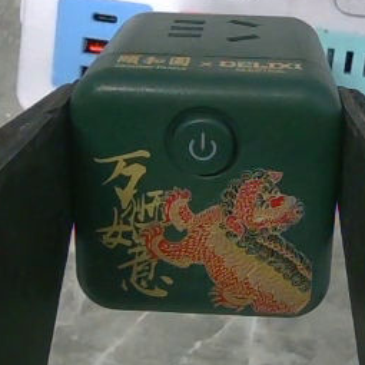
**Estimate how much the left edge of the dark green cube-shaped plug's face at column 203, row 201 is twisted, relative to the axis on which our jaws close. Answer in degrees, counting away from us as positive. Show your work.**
Normal (right, down, forward): (-0.15, 0.41, -0.90)
Line between the fingertips: (1.00, 0.01, -0.09)
Result: 4

